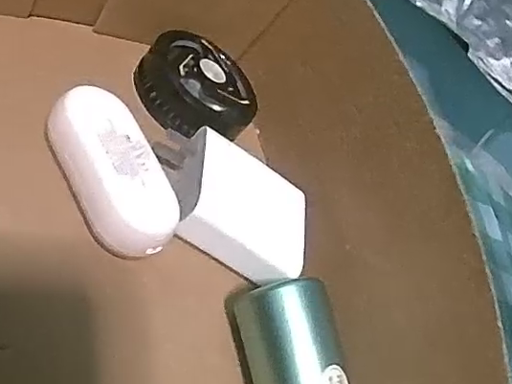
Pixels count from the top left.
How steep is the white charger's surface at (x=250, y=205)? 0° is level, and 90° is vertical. 8°
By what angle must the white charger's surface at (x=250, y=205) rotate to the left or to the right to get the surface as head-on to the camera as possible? turn it 39° left
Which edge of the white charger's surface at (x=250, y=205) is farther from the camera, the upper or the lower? upper
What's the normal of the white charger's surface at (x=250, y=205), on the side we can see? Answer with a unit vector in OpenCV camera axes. [0.60, -0.36, -0.72]
